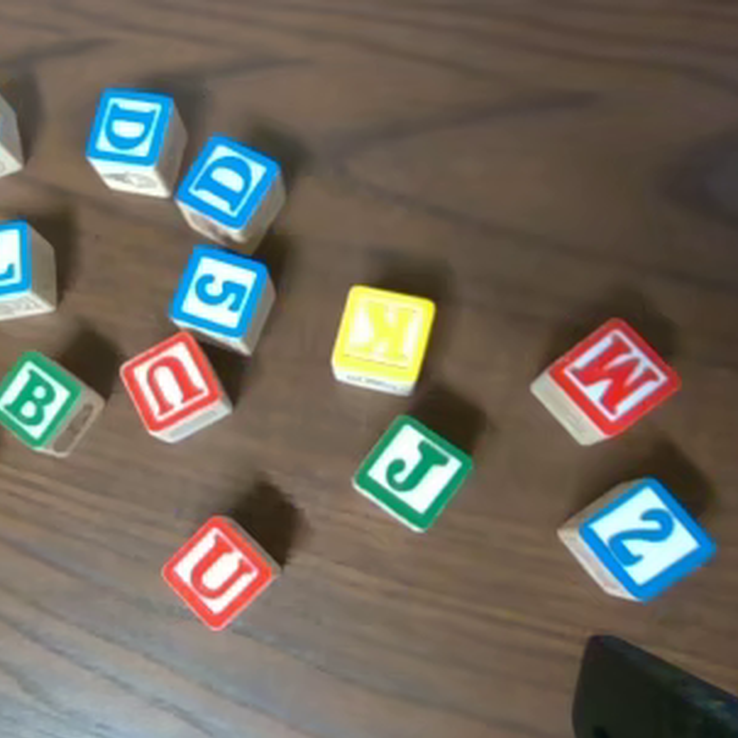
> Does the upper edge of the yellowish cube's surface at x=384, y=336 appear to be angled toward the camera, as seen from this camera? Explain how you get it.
Normal (right, down, forward): (-0.01, -0.20, -0.98)
Result: No.
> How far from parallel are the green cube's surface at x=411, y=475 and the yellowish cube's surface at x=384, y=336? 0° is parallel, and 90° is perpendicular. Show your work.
Normal (right, down, forward): (-0.01, -0.20, -0.98)
Other normal: (-0.01, -0.20, -0.98)
Result: 0°.
